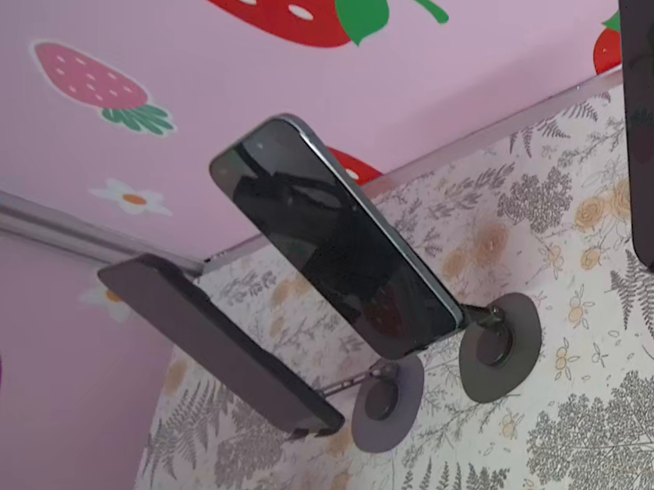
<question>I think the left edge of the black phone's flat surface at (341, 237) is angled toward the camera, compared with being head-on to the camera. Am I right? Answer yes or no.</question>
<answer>No.</answer>
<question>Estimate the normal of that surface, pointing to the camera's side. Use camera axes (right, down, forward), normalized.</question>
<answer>(-0.55, 0.43, -0.72)</answer>
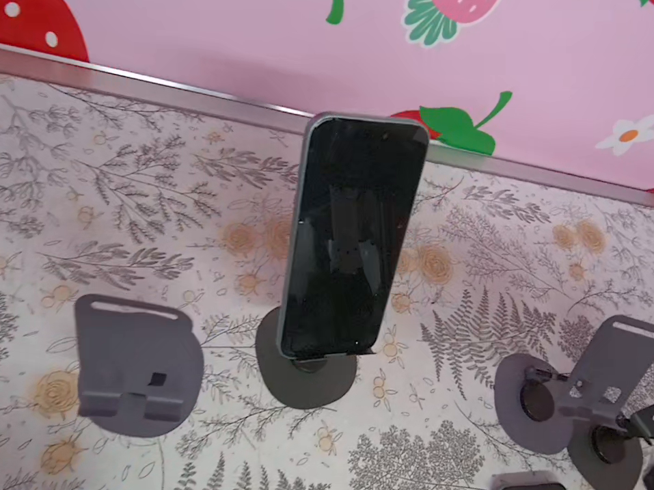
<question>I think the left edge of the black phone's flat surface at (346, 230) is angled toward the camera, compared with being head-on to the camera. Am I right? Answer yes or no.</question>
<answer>Yes.</answer>
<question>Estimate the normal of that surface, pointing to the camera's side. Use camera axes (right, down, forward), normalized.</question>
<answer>(0.32, 0.47, -0.82)</answer>
